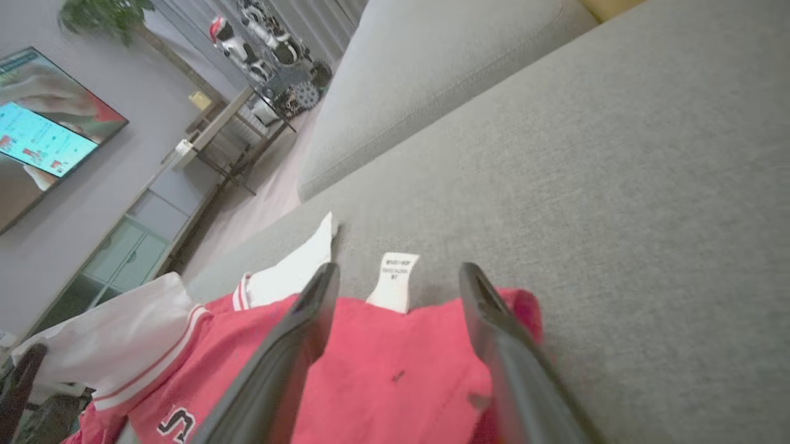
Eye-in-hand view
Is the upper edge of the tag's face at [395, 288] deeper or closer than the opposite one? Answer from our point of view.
deeper
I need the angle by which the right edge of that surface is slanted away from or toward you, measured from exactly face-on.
toward by 44 degrees
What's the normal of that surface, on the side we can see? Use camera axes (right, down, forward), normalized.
(-0.68, -0.39, -0.62)
